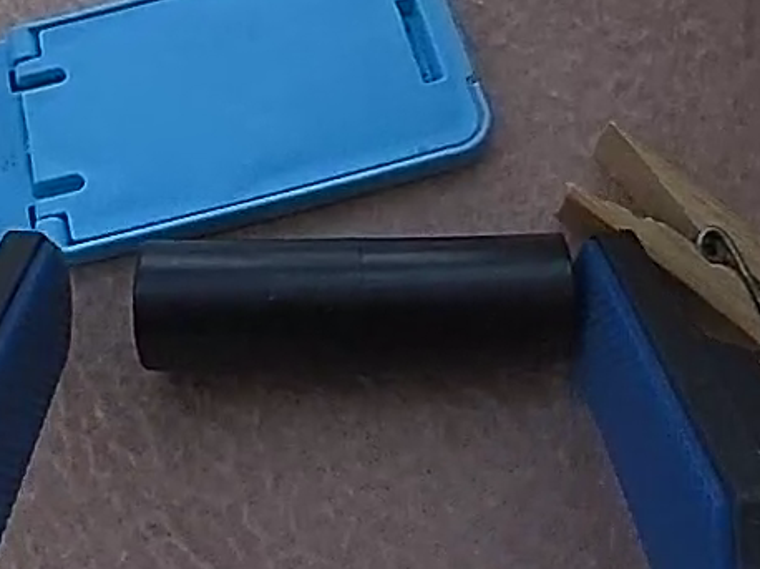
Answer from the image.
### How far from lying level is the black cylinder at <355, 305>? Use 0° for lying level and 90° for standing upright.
1 degree

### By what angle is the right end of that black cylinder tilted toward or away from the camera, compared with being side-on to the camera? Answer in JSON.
{"direction": "away", "degrees": 1}

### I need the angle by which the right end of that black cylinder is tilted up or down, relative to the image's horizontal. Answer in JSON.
{"direction": "up", "degrees": 2}

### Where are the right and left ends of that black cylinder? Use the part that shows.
<576, 292> and <133, 309>

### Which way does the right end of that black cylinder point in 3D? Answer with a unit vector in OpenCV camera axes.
(1.00, -0.04, 0.05)

